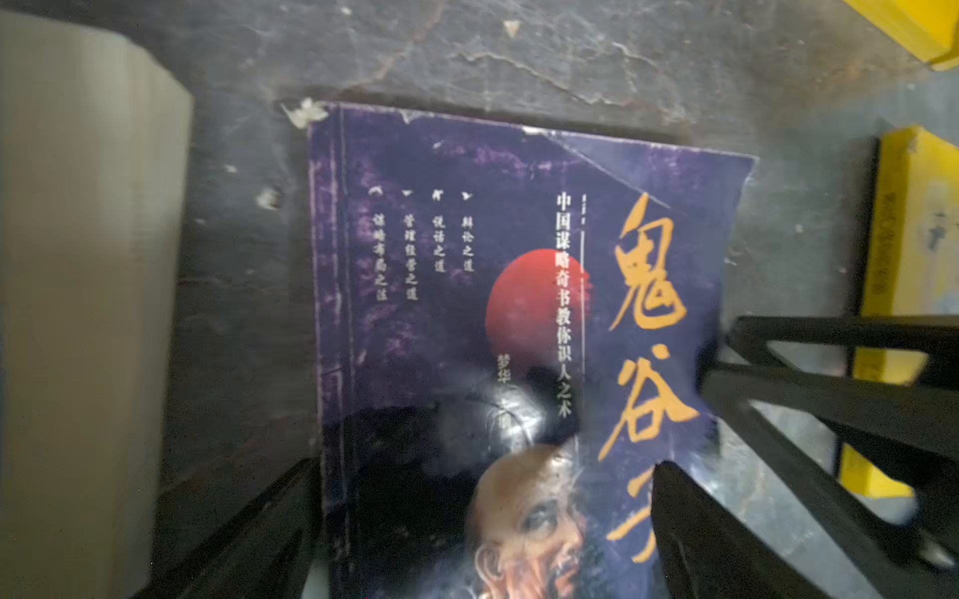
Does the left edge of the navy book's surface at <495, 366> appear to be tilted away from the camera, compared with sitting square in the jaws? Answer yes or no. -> no
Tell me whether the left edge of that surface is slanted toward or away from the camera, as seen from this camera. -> toward the camera
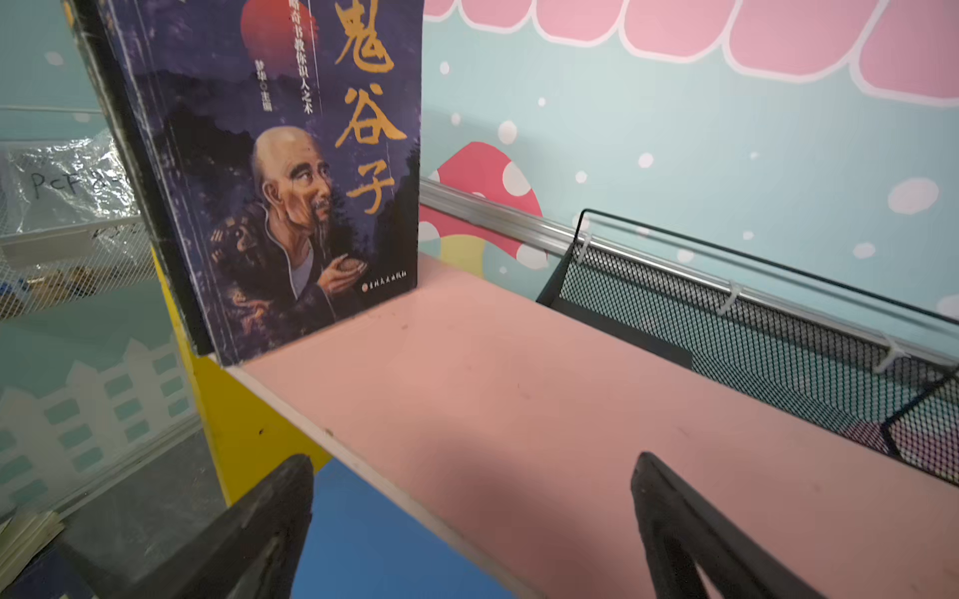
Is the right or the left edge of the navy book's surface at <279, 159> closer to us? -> the left edge
